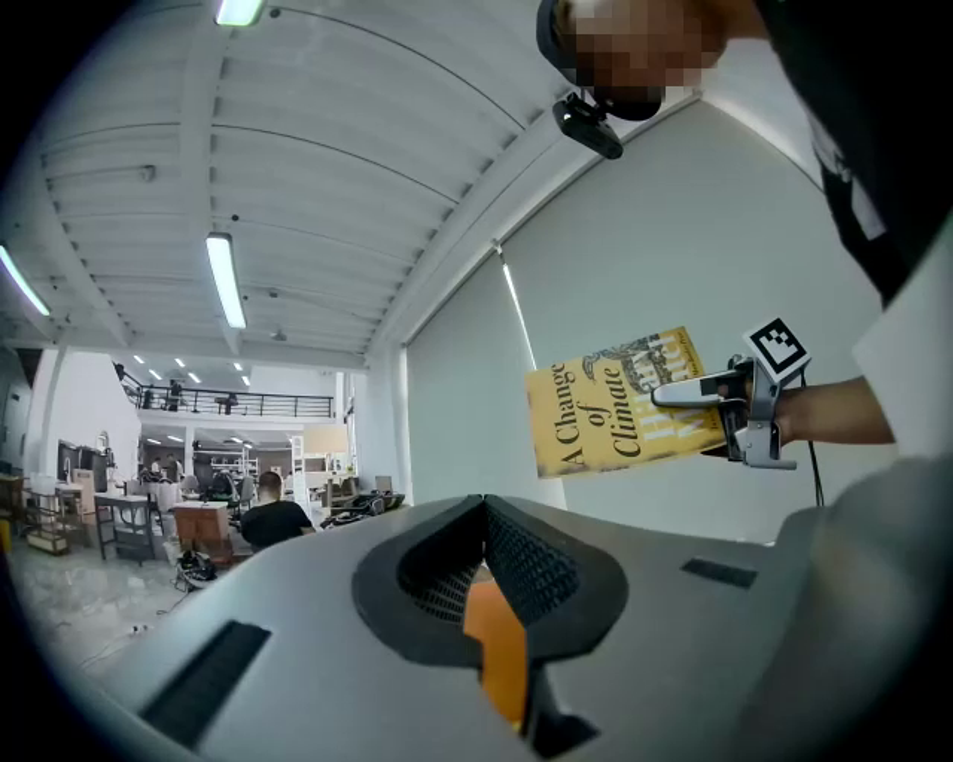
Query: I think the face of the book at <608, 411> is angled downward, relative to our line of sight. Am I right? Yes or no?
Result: No.
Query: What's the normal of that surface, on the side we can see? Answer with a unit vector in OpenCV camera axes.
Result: [-0.63, -0.29, -0.72]
